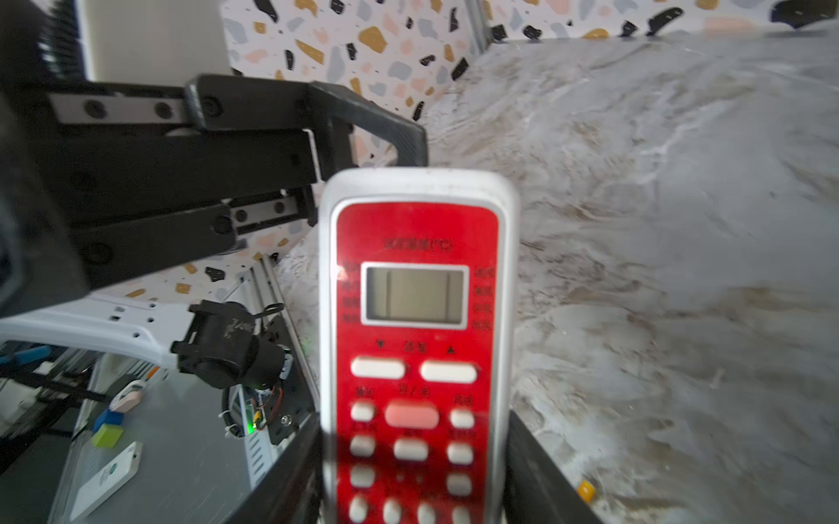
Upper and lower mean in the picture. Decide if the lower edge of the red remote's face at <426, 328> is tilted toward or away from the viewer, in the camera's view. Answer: away
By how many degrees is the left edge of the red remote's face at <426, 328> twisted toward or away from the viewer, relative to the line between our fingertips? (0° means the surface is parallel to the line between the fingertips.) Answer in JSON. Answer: {"direction": "away", "degrees": 7}
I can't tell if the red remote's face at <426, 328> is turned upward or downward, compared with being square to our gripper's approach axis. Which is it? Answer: up
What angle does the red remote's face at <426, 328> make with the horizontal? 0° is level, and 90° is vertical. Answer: 45 deg
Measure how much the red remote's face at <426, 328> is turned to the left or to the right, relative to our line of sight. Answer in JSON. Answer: {"direction": "left", "degrees": 4}
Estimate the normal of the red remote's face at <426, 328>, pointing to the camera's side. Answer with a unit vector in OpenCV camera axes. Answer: x=-0.08, y=0.08, z=-0.99
